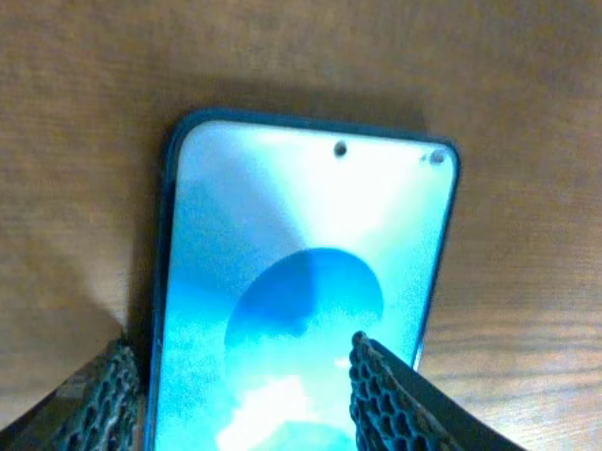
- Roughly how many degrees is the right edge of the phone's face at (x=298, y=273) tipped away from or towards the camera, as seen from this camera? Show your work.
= Normal (right, down, forward): (0.47, 0.28, -0.84)
Result: 30 degrees away from the camera
